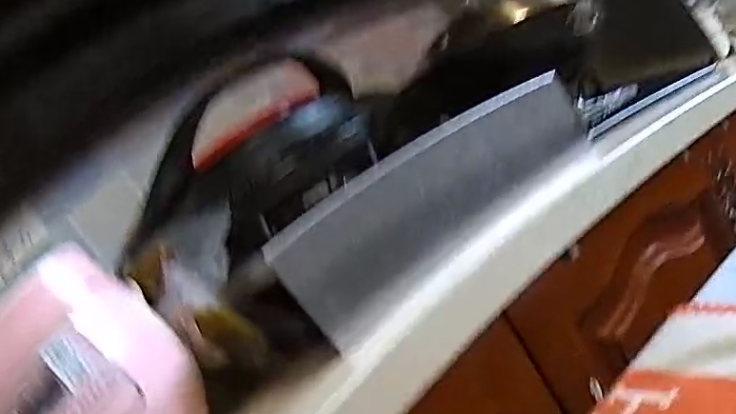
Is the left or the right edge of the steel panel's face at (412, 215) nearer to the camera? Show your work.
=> Normal (right, down, forward): [0.51, -0.24, -0.82]
Result: left
